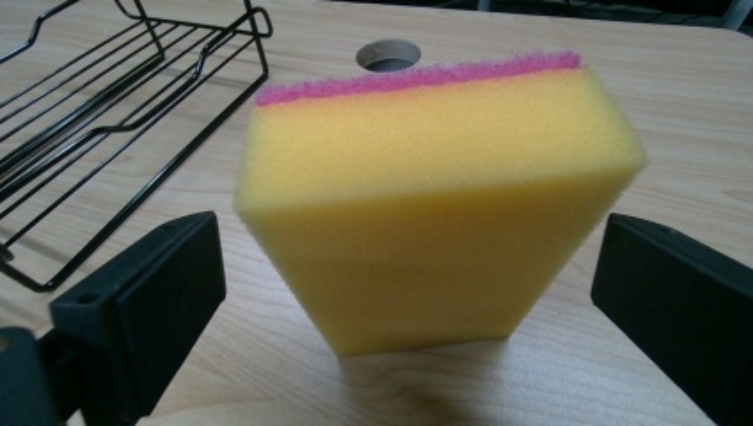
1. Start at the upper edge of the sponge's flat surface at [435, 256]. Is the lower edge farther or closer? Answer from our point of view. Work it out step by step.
Normal (right, down, forward): [0.08, 0.83, -0.55]
Result: Farther.
